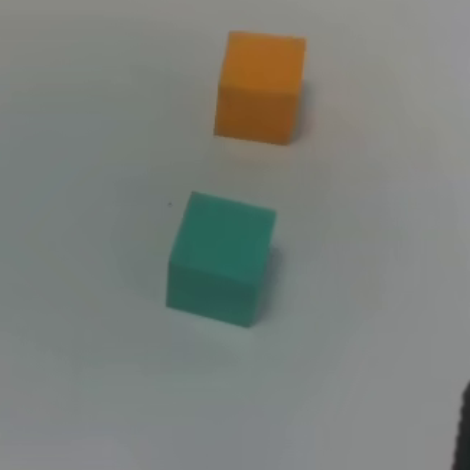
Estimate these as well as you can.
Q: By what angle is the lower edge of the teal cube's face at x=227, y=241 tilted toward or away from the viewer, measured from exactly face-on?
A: Toward by 33°
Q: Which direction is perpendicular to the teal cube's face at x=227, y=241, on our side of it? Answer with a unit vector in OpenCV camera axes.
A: (0.08, -0.54, -0.84)
